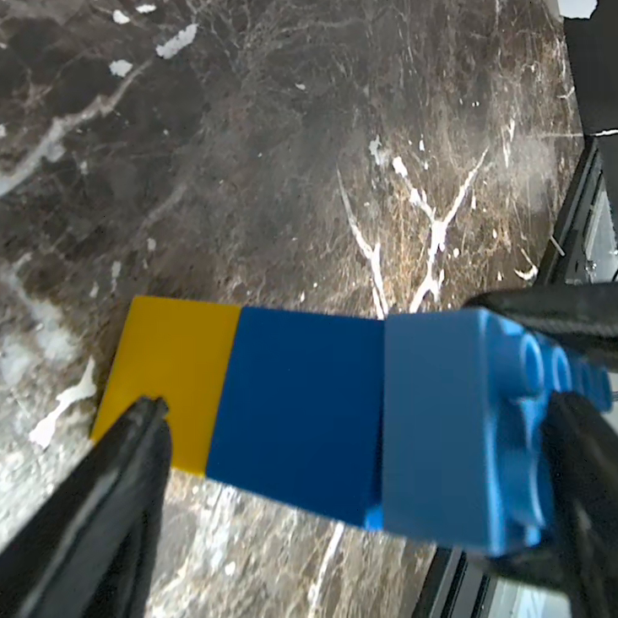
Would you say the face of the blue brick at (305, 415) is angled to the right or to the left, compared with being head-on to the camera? to the left
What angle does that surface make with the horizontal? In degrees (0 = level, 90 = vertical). 89°
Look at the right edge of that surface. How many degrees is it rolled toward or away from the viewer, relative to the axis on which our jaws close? 31° toward the viewer
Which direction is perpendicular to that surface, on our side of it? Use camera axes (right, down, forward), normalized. (-0.57, -0.18, -0.80)
